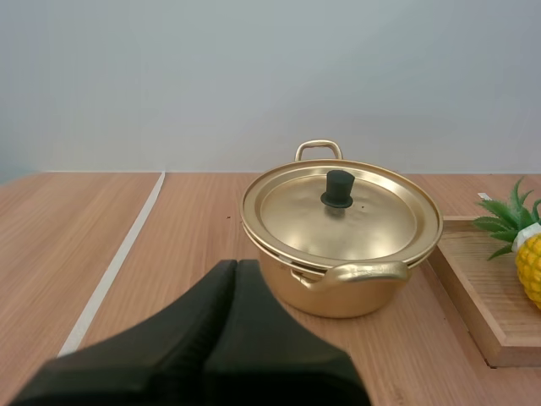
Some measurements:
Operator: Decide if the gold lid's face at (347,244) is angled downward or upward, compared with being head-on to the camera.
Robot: up
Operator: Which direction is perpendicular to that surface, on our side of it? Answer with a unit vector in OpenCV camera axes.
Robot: (-0.03, -0.85, -0.52)
